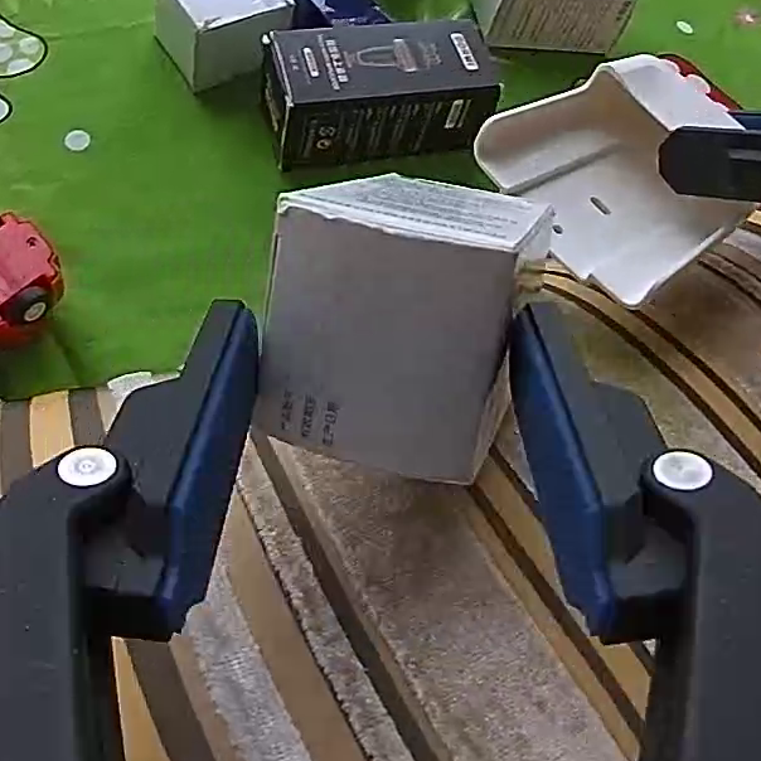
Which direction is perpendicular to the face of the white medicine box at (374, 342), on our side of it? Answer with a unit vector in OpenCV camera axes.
(-0.19, 0.29, -0.94)
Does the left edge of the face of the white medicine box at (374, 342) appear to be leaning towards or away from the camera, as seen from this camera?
away
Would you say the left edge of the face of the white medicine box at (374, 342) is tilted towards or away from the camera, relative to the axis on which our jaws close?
away
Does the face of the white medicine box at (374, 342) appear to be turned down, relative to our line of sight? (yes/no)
yes
